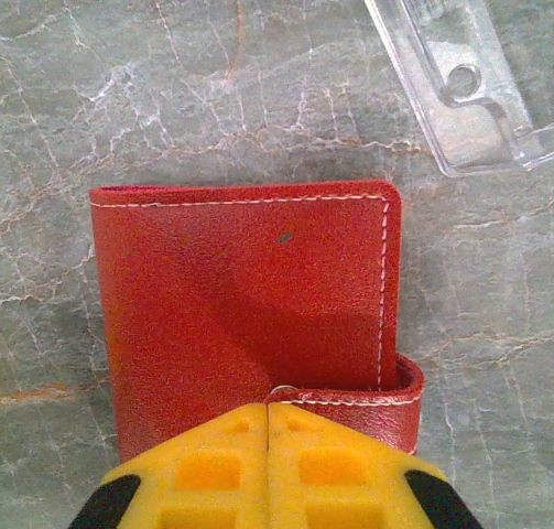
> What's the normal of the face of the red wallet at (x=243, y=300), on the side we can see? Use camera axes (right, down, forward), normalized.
(-0.11, 0.18, -0.98)
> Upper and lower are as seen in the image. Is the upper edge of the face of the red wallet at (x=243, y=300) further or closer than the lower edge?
closer
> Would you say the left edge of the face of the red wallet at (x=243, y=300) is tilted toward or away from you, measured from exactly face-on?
away
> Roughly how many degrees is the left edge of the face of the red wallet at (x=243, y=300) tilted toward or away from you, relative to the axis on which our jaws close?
7 degrees away
